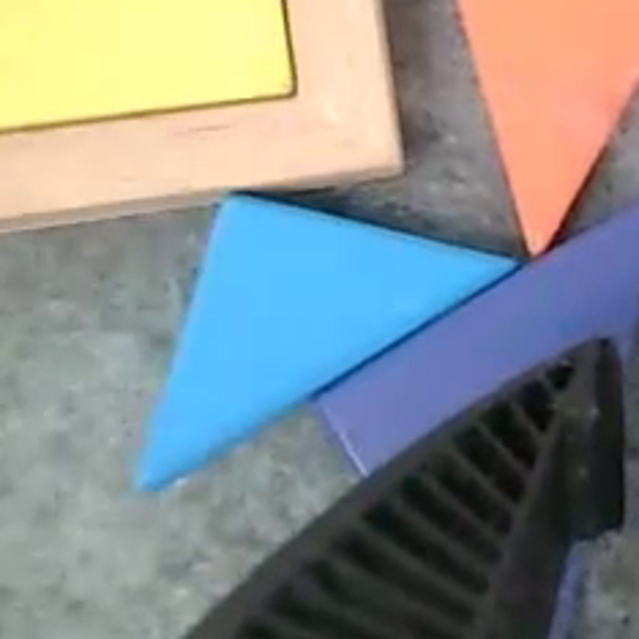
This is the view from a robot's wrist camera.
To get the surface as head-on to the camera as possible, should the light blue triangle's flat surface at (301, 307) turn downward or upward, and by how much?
Turn it up by 2 degrees
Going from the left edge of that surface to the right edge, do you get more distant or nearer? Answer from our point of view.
Nearer
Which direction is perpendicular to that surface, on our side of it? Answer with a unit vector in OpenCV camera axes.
(-0.20, 0.05, -0.98)
